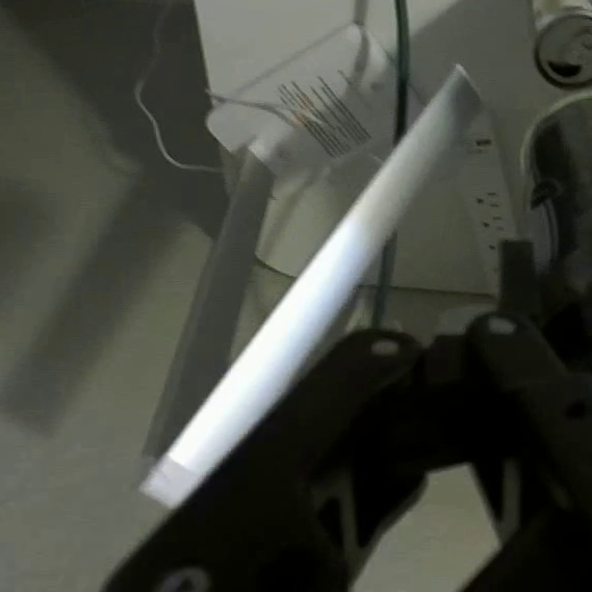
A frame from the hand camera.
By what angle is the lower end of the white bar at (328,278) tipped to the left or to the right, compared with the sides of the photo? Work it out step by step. Ends: lower (167,507); upper (470,75)
Result: Left by 35 deg
